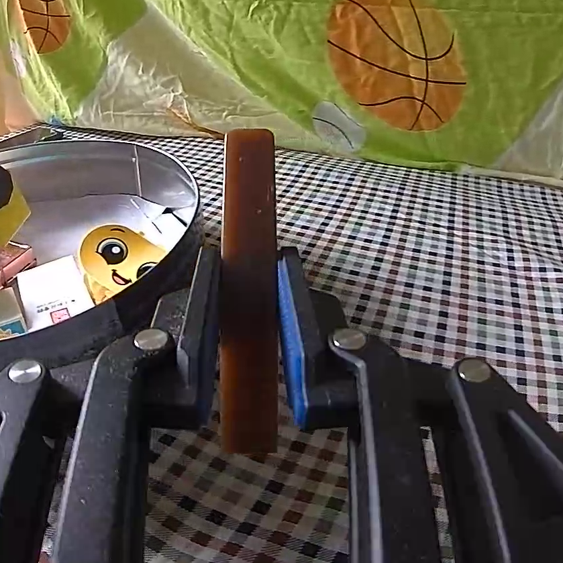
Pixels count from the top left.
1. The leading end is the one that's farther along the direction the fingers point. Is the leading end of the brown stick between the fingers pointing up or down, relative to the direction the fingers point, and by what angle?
48° up
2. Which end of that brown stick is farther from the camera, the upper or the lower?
upper
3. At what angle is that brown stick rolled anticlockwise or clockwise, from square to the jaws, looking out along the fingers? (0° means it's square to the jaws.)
0°
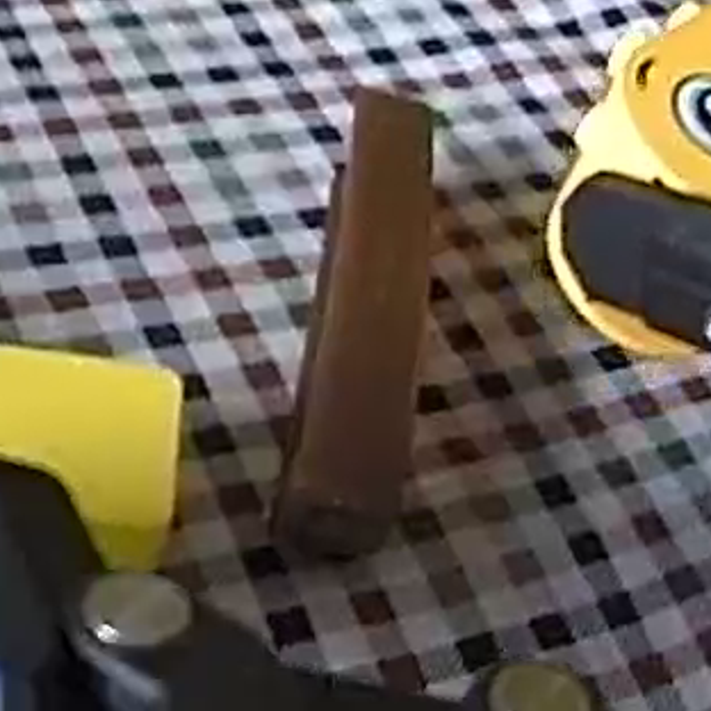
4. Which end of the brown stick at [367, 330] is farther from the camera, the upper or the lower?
upper
